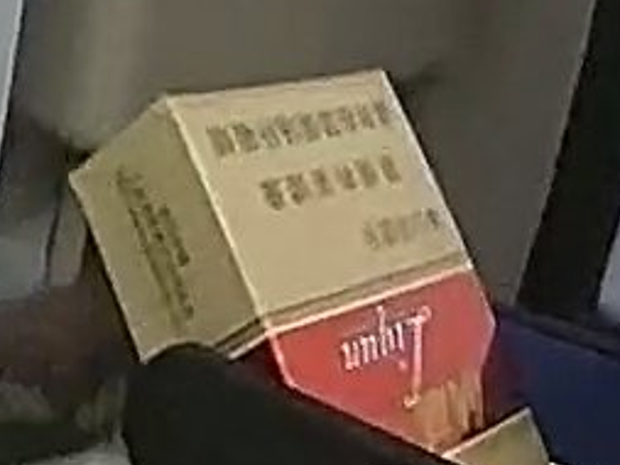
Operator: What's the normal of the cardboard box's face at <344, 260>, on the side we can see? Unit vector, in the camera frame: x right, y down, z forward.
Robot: x=0.64, y=-0.39, z=-0.66
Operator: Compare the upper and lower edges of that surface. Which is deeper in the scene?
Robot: The upper edge
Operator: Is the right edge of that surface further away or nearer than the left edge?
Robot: Further away
